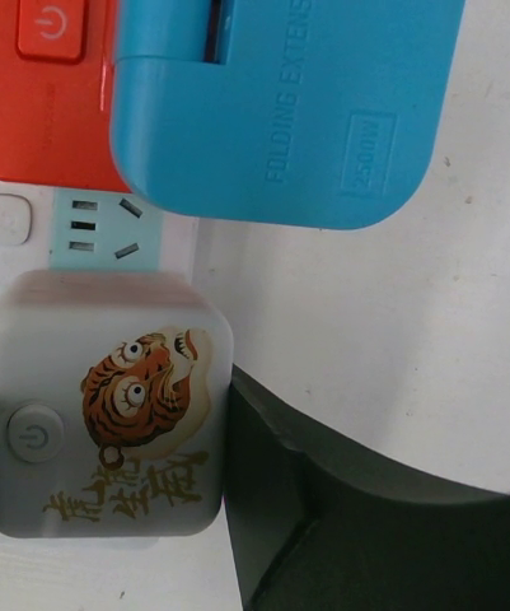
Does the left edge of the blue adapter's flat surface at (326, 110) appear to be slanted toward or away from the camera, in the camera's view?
Toward.
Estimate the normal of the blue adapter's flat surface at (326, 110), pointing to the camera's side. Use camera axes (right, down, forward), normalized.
(0.30, 0.20, -0.93)
